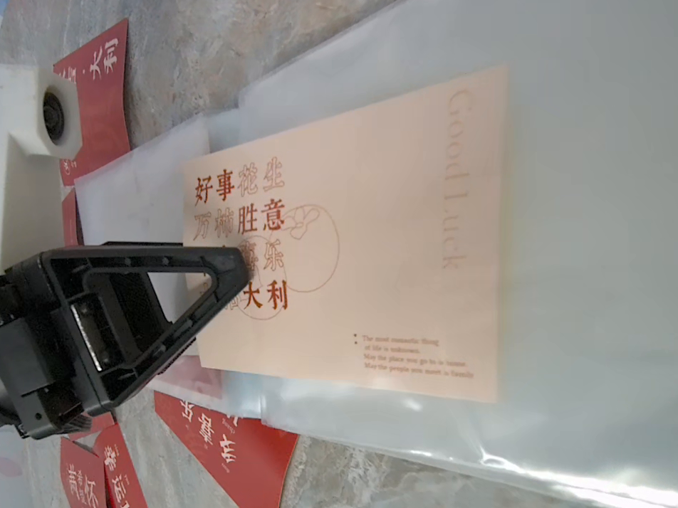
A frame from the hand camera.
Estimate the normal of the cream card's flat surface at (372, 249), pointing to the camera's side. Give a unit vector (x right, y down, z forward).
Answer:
[-0.59, 0.00, -0.80]
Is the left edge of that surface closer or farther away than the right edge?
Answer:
Farther away
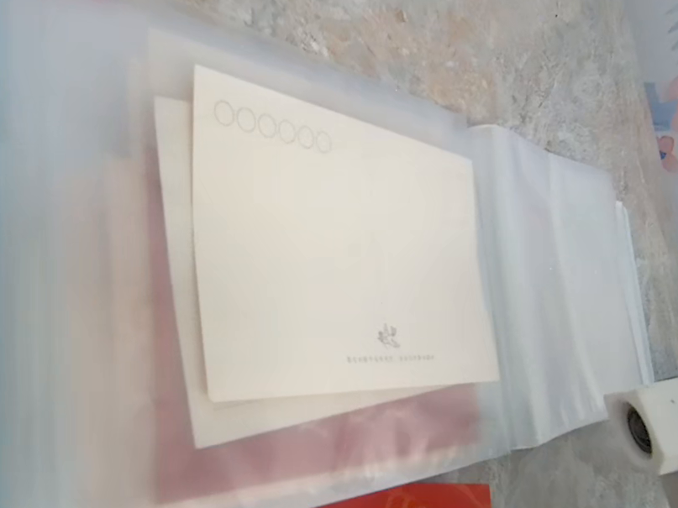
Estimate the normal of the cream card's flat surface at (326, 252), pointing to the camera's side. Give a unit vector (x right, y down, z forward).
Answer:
[0.69, -0.24, -0.69]
